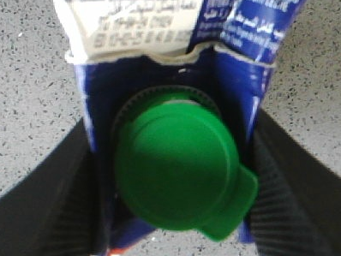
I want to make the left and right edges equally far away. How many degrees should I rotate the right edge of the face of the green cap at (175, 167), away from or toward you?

turn it 2° toward me

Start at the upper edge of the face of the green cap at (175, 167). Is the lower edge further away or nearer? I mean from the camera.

further away

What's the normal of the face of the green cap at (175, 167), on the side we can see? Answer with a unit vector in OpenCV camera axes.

[0.03, 0.26, -0.97]

